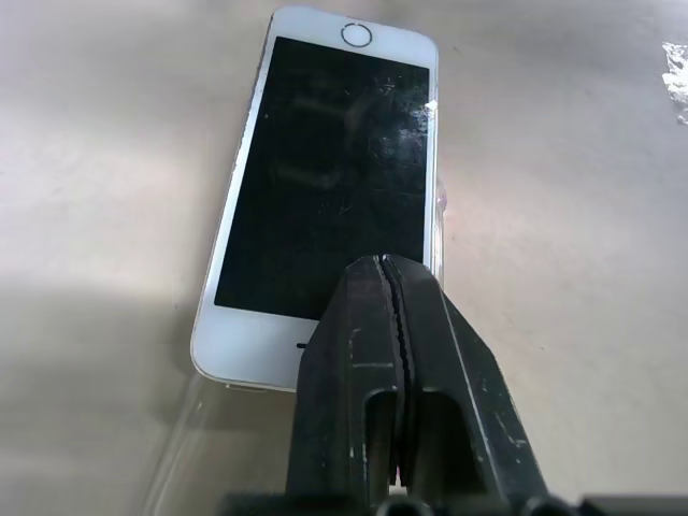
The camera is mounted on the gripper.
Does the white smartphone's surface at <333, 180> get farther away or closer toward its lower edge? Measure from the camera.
closer
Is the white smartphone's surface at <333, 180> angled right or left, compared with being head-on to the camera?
right
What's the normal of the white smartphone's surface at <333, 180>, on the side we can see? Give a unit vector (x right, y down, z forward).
x=0.16, y=-0.38, z=-0.91
